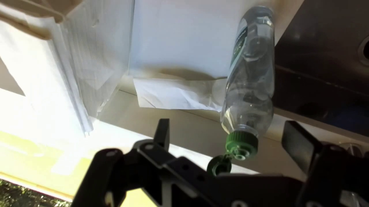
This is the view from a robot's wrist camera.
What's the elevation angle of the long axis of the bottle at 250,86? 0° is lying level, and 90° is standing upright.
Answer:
82°
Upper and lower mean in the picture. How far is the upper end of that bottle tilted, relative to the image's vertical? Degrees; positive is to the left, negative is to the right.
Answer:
-7
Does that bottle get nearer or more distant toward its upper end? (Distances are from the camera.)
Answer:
More distant
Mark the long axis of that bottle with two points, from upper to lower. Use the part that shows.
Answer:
260,6 and 241,160
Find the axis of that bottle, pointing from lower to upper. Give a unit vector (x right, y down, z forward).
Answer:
[0.25, -0.84, 0.49]
